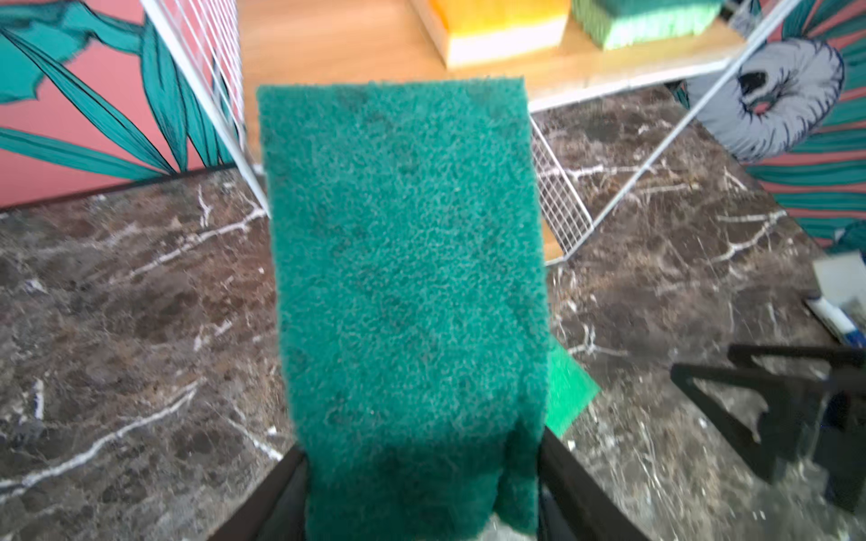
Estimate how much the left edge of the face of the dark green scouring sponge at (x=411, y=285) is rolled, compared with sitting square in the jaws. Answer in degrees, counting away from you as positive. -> -3
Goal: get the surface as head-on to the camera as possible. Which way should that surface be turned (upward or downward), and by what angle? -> turn it 5° upward
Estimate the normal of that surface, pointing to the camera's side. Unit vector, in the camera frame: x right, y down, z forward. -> [0.09, 0.04, -1.00]
